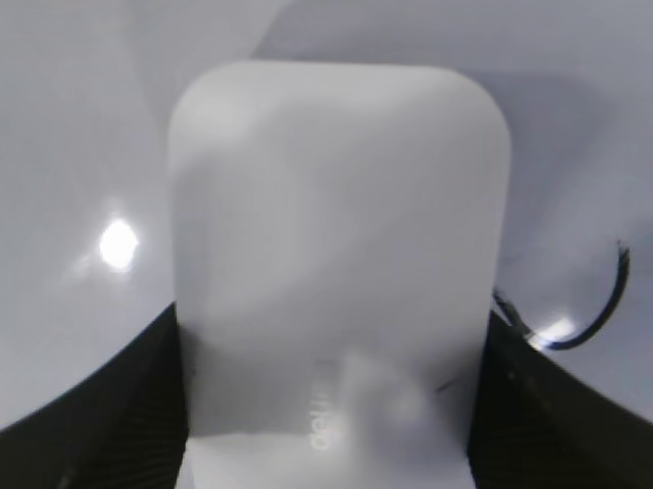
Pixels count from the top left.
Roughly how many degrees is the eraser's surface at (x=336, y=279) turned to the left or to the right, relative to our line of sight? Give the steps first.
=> Normal (right, down, forward): (-0.06, 0.27, -0.96)
Result: to the left by 2°
